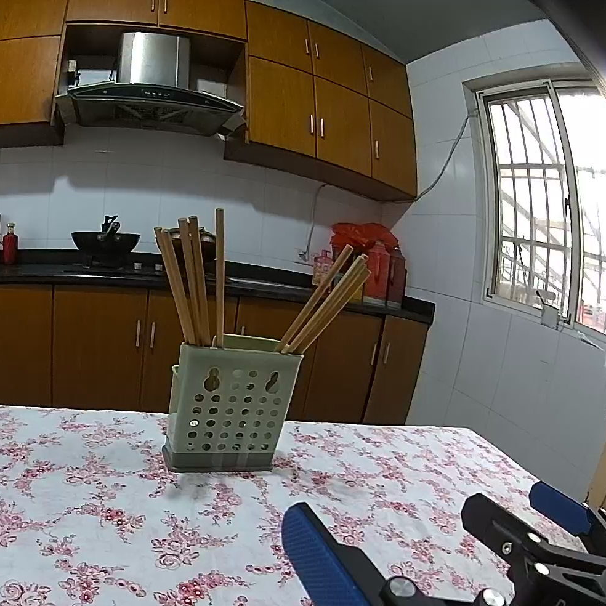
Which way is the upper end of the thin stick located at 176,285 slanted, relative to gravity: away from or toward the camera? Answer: toward
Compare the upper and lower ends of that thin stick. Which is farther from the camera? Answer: lower
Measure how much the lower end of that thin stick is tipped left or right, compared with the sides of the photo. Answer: right by 15°
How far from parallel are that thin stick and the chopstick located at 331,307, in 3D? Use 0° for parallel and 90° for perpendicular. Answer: 42°
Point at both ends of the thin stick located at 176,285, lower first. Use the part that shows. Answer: 191,344 and 160,226
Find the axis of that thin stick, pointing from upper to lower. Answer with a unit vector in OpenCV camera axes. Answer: x=0.01, y=0.85, z=0.52
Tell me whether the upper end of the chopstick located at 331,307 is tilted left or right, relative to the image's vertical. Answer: right
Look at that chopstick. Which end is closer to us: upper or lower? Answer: upper
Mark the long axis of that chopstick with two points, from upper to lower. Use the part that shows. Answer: 369,258 and 291,355
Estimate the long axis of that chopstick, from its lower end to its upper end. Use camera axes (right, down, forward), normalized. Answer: x=0.62, y=-0.76, z=-0.21
